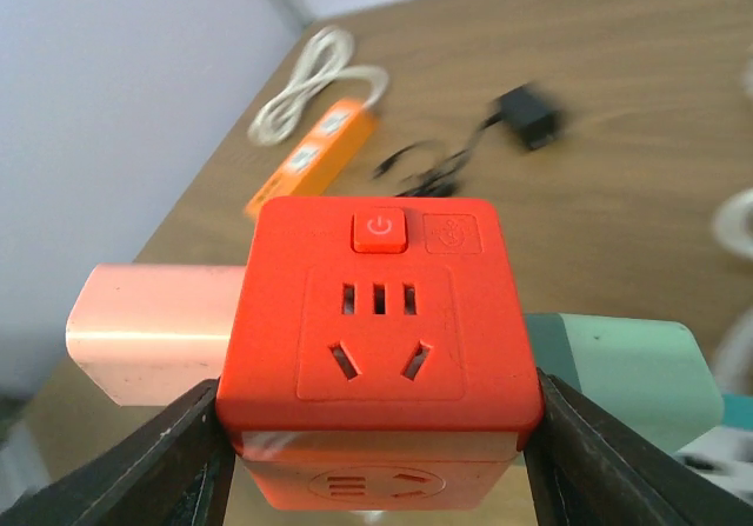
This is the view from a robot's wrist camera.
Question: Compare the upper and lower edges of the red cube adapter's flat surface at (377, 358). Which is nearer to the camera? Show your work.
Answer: Normal (right, down, forward): [0.00, -0.62, -0.79]
Result: lower

